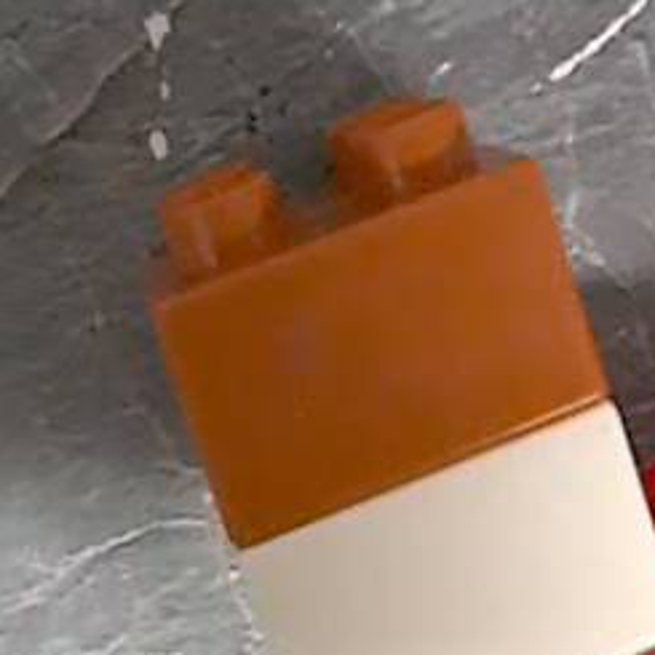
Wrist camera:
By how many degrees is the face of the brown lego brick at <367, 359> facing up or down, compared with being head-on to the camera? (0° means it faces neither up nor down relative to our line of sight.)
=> 7° down.
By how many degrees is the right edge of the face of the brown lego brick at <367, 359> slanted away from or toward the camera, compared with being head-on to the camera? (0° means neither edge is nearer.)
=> 7° away from the camera.
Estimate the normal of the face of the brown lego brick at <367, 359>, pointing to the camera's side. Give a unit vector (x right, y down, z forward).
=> (0.11, 0.11, -0.99)
